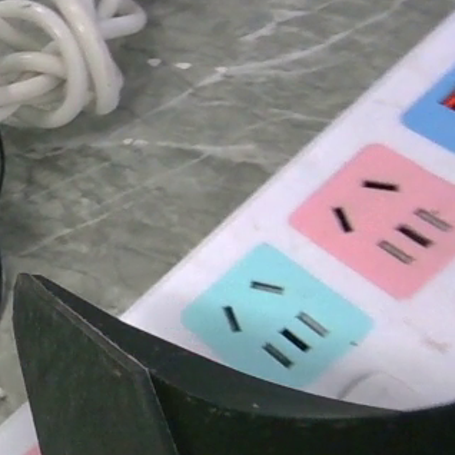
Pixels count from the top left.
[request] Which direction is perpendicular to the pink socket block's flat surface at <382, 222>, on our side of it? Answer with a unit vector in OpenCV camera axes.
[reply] x=0.05, y=-0.33, z=-0.94
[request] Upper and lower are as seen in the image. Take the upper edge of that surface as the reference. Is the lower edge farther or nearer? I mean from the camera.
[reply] Nearer.
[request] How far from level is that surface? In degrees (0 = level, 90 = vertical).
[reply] 1°.
